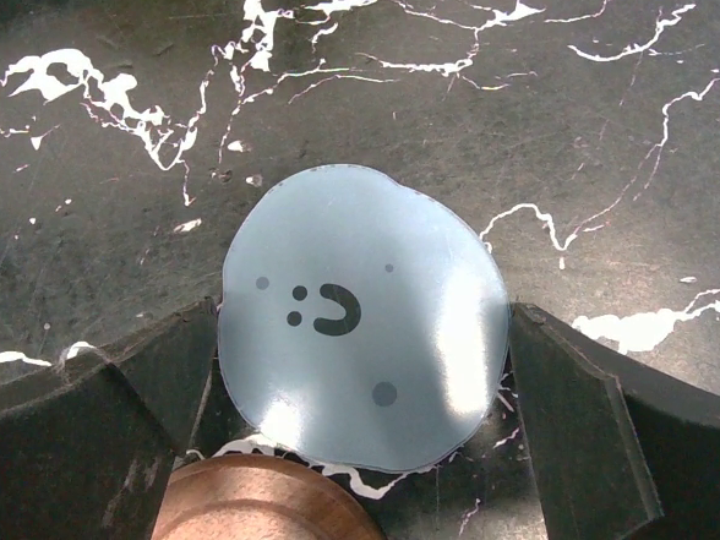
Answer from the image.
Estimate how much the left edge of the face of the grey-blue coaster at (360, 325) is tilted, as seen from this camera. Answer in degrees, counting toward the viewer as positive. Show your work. Normal (right, down, forward): x=-0.08, y=-0.11, z=-0.99
Result: -5
